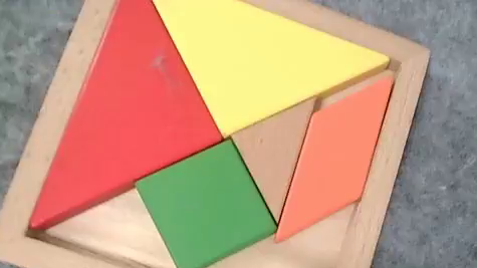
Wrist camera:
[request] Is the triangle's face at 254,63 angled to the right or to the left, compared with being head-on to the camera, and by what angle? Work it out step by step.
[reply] Normal (right, down, forward): (-0.01, -0.28, -0.96)
Result: 2 degrees right.
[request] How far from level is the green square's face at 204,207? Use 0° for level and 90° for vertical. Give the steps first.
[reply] Normal (right, down, forward): (-0.01, -0.32, -0.95)
Up: (-0.01, -0.32, -0.95)
Result: 0 degrees.
